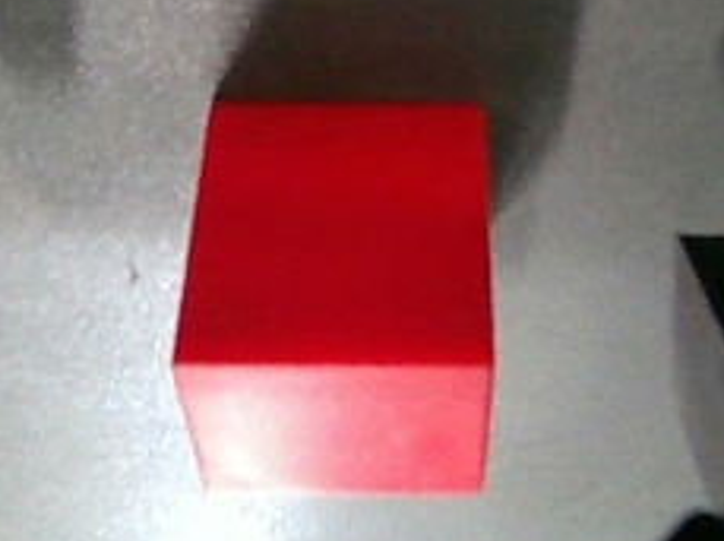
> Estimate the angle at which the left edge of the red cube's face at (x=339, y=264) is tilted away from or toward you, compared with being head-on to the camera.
2° away from me
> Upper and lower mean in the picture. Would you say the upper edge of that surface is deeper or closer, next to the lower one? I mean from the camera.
deeper
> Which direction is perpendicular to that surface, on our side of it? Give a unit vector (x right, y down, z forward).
x=-0.02, y=-0.52, z=-0.85
